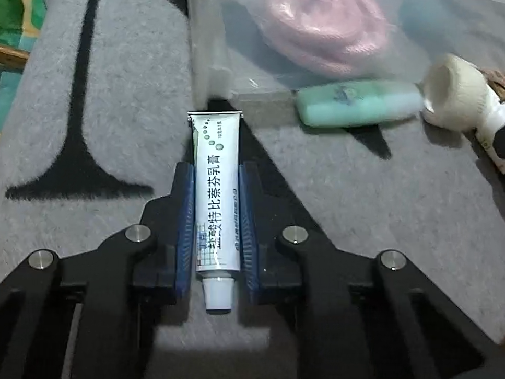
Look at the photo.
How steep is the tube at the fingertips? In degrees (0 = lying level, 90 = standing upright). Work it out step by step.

Ends: upper (217, 111); lower (218, 311)
Axis, lower to upper (right, down, forward): x=-0.05, y=-0.96, z=0.26
Up: x=0.16, y=-0.37, z=-0.92
Result: 6°.

